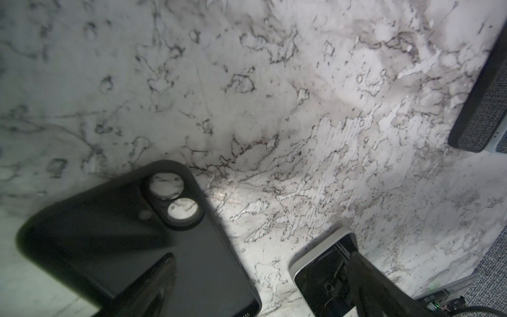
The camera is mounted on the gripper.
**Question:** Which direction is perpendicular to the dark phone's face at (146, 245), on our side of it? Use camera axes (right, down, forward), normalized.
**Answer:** [0.34, 0.35, -0.87]

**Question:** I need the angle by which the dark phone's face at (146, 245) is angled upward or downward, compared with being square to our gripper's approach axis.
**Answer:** 3° up

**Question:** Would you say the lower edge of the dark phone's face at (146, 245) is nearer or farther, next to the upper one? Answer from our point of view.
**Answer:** Farther

